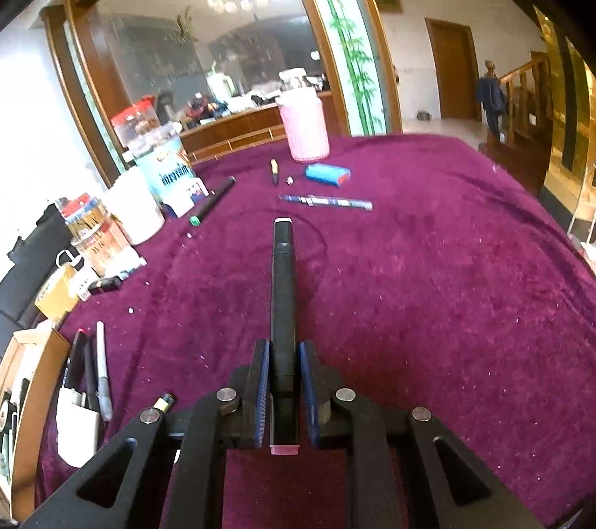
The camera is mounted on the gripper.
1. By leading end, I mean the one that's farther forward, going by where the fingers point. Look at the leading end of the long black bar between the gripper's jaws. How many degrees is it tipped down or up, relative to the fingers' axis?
40° up
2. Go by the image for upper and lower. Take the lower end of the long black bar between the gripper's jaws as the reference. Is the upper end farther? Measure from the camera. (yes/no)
Yes
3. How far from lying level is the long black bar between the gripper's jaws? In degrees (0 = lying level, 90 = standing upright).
9°
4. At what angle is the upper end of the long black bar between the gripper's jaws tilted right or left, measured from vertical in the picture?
0°
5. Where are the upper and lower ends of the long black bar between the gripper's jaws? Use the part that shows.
x=283, y=218 and x=284, y=453
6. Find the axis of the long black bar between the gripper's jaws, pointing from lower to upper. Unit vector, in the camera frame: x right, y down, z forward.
[-0.04, -0.78, 0.63]
